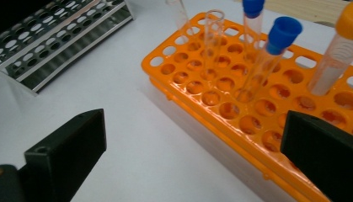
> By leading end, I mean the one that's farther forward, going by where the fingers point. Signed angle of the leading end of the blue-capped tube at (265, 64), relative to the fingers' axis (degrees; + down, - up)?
43
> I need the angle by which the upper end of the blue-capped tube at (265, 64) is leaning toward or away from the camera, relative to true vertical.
toward by 2°
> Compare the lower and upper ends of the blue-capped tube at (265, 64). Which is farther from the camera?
lower
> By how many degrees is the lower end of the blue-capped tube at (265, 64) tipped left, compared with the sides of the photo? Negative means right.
31
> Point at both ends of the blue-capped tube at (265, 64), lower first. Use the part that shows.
(242, 102) and (292, 18)
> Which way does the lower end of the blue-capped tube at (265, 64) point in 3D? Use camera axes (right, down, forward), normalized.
(0.06, 0.44, 0.90)
